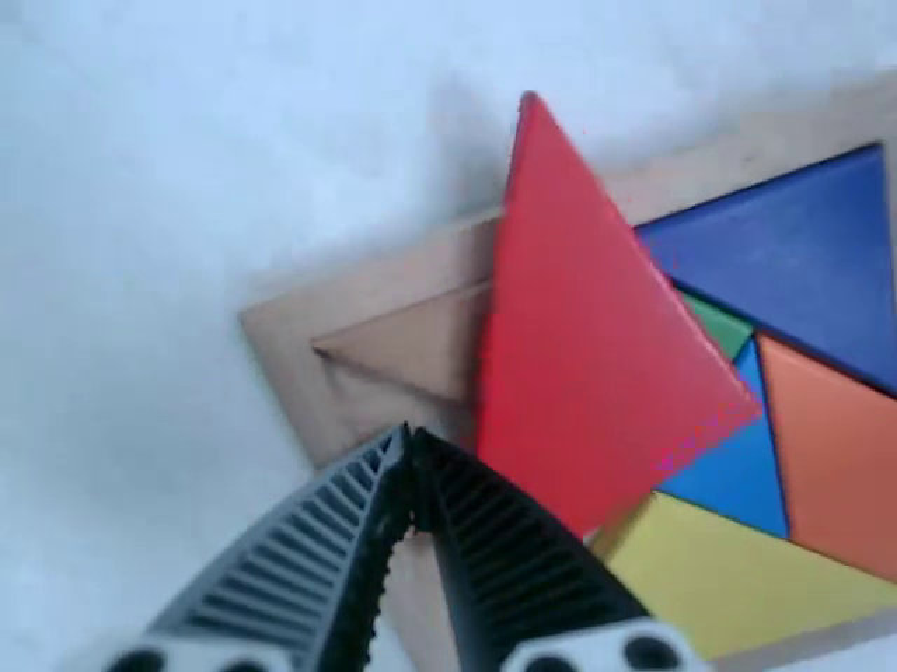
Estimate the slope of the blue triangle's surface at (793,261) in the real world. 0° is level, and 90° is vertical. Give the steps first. Normal (right, down, forward): x=0.00, y=0.35, z=-0.94
Up: x=0.01, y=0.34, z=-0.94
Result: 1 deg
